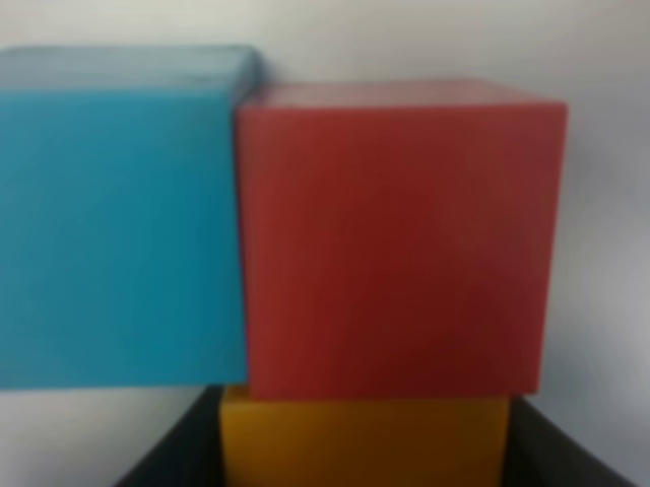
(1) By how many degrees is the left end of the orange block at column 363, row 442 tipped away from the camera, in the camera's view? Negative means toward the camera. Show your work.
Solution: Ends: left column 219, row 444; right column 512, row 441
Axis, right to left (right, down, forward): x=-1.00, y=0.00, z=-0.05
Result: -6
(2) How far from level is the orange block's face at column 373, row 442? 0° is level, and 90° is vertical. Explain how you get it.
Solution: Normal (right, down, forward): x=0.05, y=0.39, z=-0.92
Up: x=0.08, y=0.31, z=-0.95
Result: 5 degrees
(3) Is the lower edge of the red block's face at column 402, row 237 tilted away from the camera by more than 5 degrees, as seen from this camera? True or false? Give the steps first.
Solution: Normal (right, down, forward): x=0.04, y=0.36, z=-0.93
Result: true
